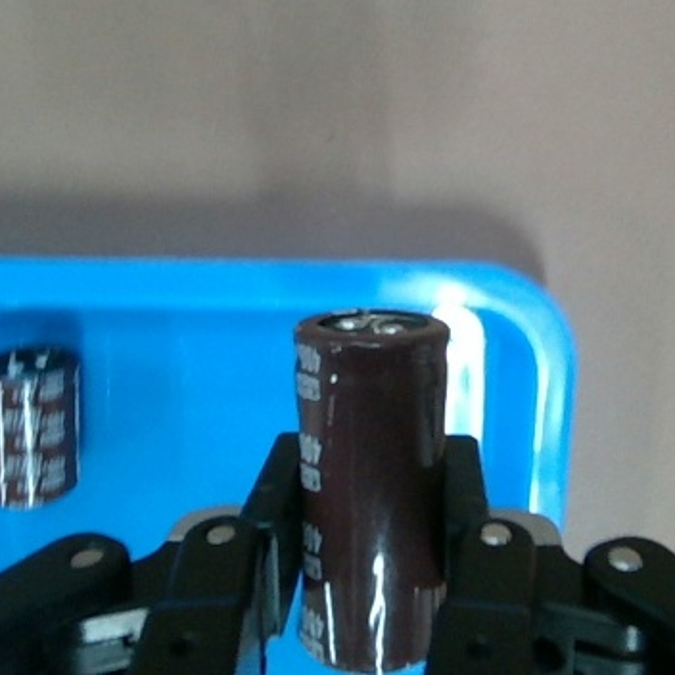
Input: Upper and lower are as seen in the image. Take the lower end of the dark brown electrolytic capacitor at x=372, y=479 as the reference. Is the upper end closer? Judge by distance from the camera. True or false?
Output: true
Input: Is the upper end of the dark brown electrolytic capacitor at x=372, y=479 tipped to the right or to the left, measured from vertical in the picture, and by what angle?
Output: right by 2 deg
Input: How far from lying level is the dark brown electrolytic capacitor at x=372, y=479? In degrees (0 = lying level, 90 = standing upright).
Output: 8 deg
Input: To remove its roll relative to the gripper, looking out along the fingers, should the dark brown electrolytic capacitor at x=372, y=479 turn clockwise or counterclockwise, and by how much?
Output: turn it CCW by 3 deg
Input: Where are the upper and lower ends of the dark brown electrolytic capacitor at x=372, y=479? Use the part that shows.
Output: x=377, y=309 and x=366, y=674
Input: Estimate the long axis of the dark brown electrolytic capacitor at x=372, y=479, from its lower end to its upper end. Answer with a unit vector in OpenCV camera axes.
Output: [0.02, -0.97, -0.24]
